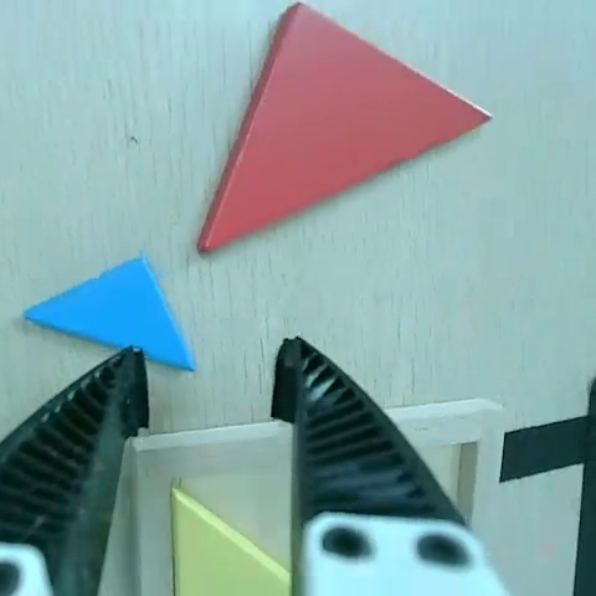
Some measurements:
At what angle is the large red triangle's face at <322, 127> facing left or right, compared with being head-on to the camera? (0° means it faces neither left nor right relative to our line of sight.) Right by 27 degrees
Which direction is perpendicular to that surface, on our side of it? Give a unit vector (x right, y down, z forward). [0.42, 0.16, -0.89]
